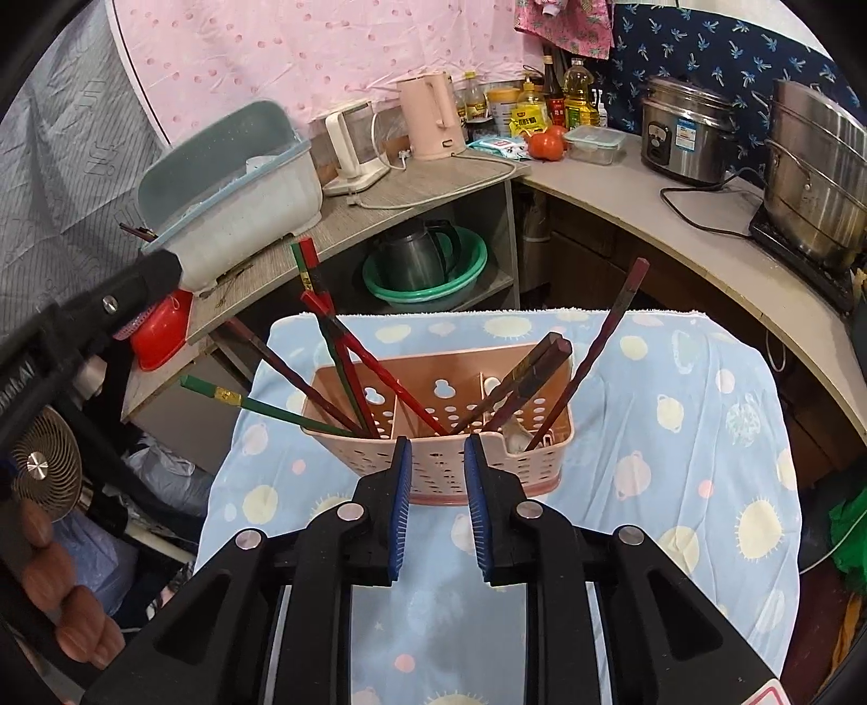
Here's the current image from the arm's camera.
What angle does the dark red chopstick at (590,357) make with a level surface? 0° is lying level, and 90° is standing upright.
55°

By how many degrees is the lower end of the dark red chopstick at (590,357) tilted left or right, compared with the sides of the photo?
31° left

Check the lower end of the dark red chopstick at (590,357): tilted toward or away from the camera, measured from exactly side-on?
away

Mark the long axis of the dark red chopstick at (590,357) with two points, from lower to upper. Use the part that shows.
(527,451) and (645,258)

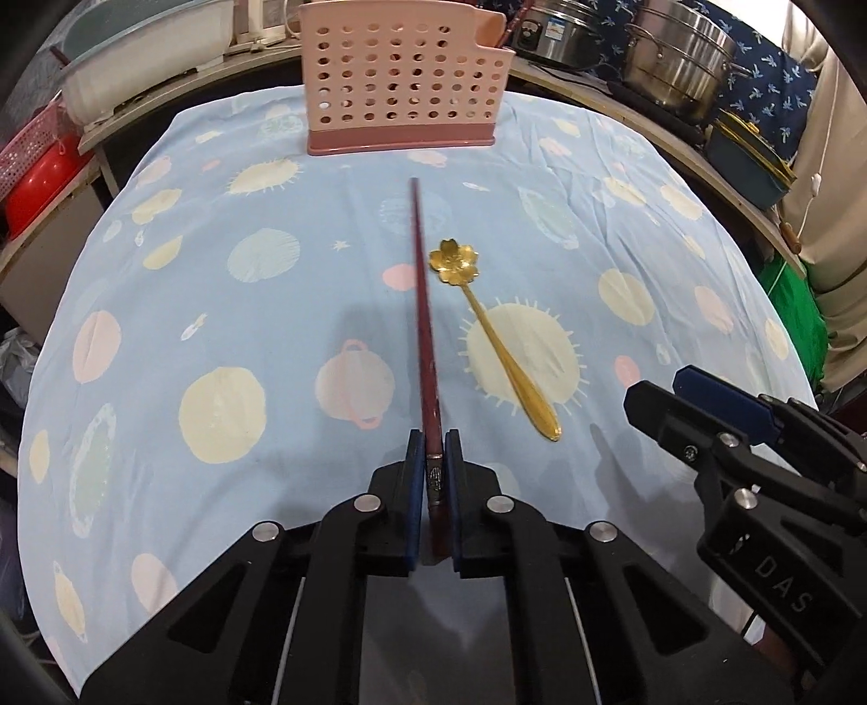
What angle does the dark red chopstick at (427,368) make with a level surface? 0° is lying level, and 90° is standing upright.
4°

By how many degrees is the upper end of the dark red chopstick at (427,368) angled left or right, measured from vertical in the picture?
4° left

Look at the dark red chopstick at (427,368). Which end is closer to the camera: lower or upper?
lower

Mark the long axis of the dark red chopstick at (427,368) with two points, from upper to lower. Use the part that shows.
(414,178) and (442,557)

